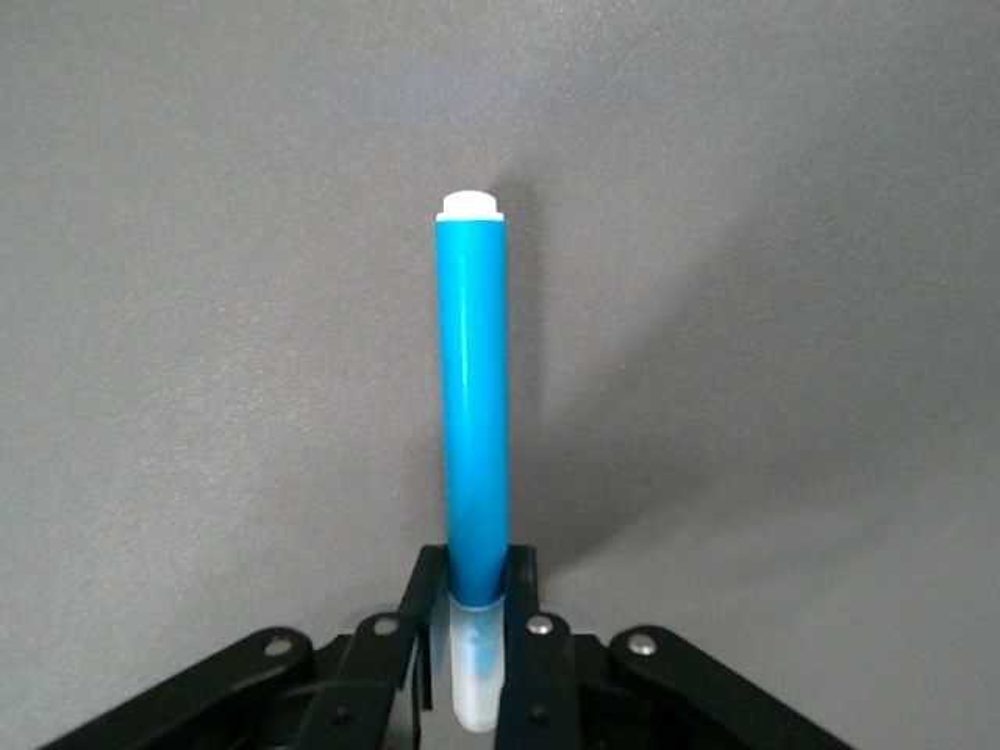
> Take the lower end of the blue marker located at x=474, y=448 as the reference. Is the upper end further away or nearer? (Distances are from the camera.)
nearer
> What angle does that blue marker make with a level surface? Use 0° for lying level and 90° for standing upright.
4°
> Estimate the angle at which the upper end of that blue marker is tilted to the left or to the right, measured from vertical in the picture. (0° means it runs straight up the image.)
1° left
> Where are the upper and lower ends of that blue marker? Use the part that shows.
x=471, y=191 and x=478, y=730
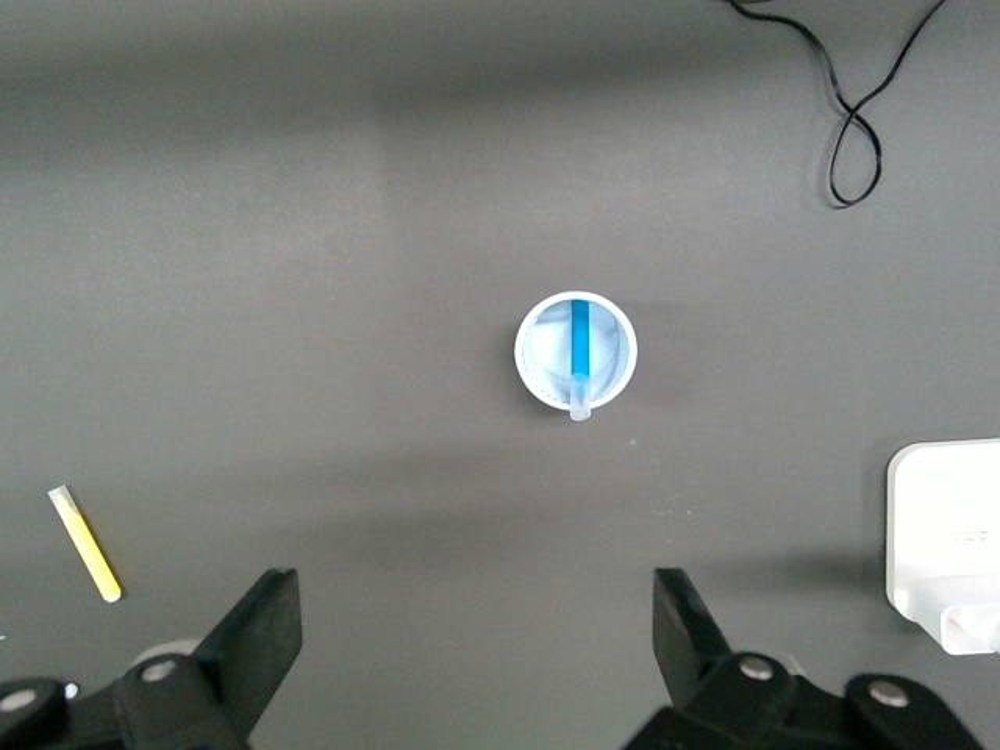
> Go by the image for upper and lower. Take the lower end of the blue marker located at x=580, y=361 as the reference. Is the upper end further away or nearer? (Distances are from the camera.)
further away
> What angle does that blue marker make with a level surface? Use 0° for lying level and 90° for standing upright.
49°
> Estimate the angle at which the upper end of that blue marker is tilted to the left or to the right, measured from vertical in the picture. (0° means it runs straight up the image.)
1° right
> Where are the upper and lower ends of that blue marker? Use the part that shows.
x=581, y=300 and x=580, y=421
